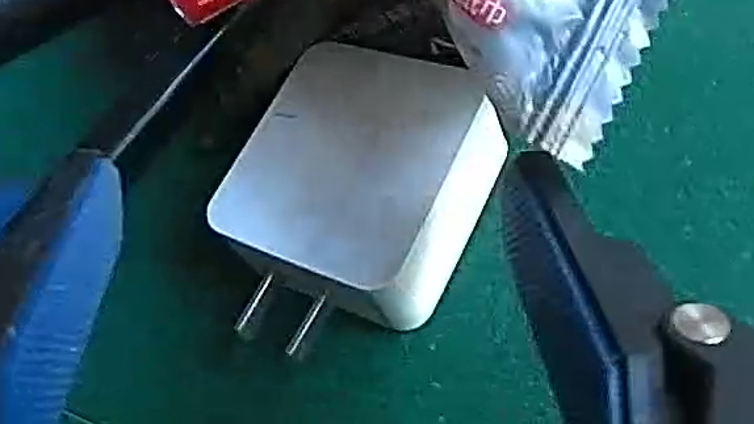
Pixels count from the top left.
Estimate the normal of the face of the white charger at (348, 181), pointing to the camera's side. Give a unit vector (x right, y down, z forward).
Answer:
(-0.29, -0.42, -0.86)
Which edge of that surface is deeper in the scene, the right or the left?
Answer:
left
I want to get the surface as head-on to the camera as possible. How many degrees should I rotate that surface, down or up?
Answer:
turn it 28 degrees down
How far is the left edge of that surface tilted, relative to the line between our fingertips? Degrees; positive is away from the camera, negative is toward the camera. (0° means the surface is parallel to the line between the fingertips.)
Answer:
21
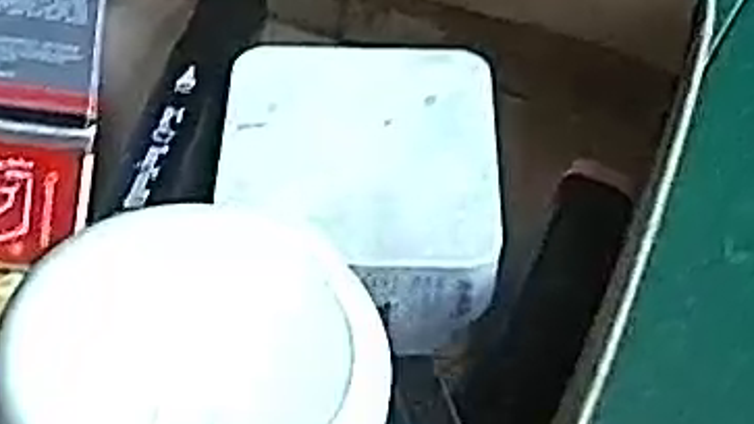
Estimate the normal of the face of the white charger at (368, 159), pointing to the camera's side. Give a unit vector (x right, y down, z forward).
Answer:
(0.05, -0.67, -0.74)
